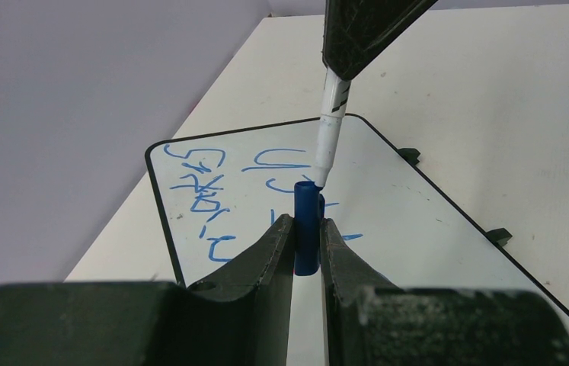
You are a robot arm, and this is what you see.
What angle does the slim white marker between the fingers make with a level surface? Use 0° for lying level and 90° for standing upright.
49°
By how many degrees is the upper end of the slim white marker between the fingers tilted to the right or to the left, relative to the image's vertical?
10° to the right
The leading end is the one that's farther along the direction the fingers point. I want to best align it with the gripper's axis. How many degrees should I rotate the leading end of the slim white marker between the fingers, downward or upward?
Turn it 65° downward
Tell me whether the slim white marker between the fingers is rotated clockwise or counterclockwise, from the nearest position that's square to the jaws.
Clockwise
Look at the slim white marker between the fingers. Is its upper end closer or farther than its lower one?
Closer
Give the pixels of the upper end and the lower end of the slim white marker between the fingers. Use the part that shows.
(340, 69) and (320, 187)
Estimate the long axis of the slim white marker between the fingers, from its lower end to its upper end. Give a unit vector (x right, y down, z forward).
[0.11, -0.90, -0.43]
